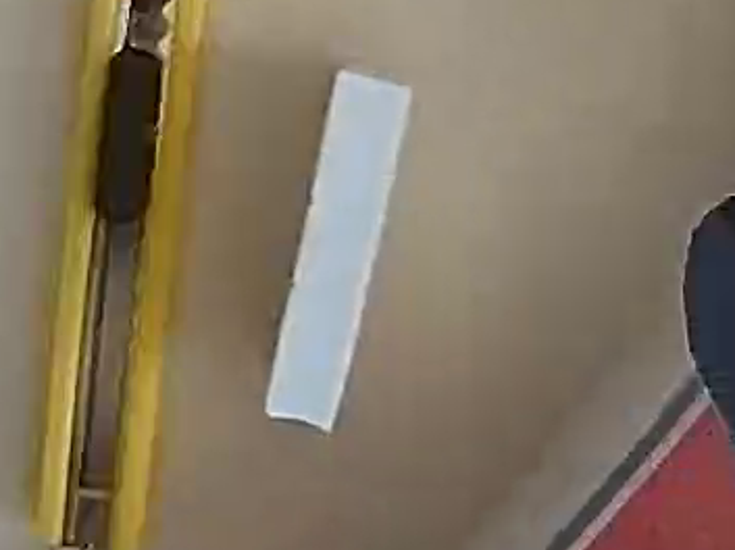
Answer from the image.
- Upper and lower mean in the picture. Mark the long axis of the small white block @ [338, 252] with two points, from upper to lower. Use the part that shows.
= [375, 75] and [299, 427]
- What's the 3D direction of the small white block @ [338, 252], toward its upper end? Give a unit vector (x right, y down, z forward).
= x=0.20, y=-0.95, z=-0.22
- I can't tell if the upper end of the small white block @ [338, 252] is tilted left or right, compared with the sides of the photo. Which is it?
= Right
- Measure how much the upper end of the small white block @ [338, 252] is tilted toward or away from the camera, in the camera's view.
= 12 degrees toward
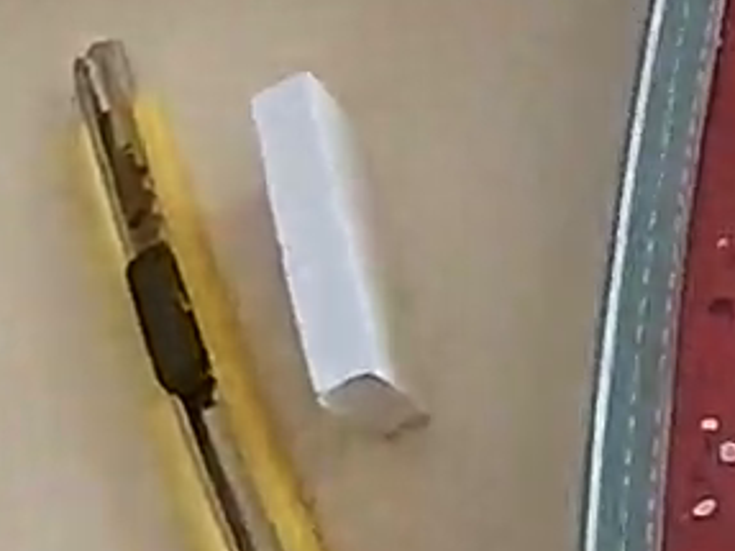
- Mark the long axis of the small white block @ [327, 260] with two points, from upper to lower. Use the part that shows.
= [295, 73] and [369, 445]
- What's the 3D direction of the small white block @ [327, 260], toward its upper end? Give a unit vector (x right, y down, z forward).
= x=-0.23, y=-0.86, z=0.46
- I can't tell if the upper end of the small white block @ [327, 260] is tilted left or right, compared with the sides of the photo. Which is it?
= Left
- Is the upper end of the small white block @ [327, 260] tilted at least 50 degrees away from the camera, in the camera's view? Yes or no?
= No
